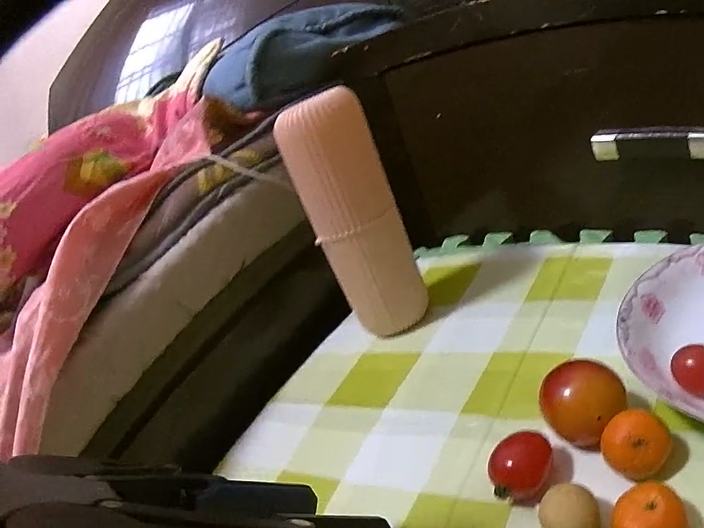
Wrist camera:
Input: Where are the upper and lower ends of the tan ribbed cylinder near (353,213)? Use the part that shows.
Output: (309,98) and (402,330)
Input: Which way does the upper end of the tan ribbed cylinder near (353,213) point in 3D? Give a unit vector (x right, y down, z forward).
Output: [-0.40, -0.84, -0.36]
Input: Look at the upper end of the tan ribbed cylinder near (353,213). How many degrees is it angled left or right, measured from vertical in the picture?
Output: 22 degrees left
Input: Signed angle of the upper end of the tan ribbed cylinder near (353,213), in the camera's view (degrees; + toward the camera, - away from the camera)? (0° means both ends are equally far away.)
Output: 17
